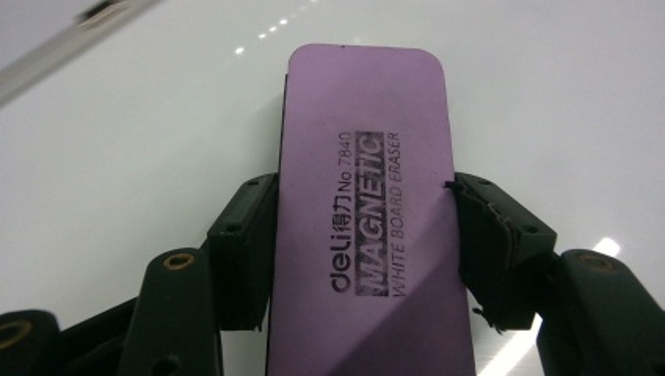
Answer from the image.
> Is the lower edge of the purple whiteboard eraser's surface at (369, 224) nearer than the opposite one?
yes
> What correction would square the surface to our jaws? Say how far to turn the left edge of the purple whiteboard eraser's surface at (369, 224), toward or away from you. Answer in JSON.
{"turn": "away", "degrees": 3}
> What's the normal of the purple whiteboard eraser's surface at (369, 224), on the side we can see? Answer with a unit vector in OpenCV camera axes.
[0.06, -0.33, -0.94]
